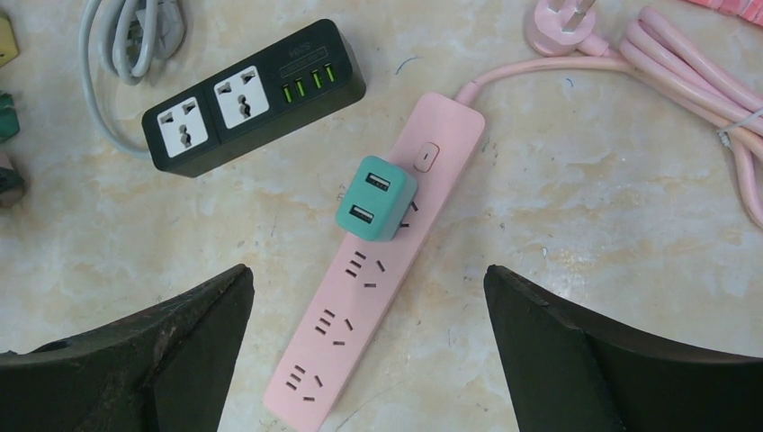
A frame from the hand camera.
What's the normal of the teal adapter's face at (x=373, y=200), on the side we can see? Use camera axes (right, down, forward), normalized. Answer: [-0.22, -0.04, -0.97]
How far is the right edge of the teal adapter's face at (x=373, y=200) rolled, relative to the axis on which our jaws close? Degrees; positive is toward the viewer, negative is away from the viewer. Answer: 13
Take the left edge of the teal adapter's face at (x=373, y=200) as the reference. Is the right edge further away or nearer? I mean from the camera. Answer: Nearer.
